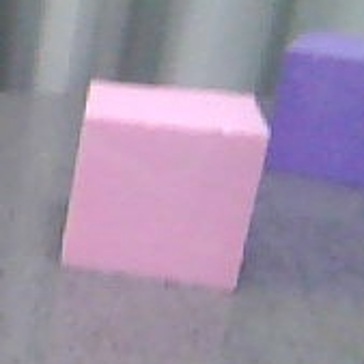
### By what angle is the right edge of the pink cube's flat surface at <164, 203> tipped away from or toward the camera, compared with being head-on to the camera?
0 deg.

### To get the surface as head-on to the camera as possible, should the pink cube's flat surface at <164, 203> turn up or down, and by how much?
Turn it 18 deg up.

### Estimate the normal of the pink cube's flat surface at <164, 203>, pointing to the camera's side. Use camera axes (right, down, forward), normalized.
x=0.02, y=0.29, z=-0.96

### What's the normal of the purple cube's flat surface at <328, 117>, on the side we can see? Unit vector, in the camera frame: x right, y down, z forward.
x=-0.27, y=0.24, z=-0.93

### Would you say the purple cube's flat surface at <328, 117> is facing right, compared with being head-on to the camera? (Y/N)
N

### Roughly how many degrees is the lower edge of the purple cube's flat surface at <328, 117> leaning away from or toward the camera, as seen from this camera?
11 deg away.

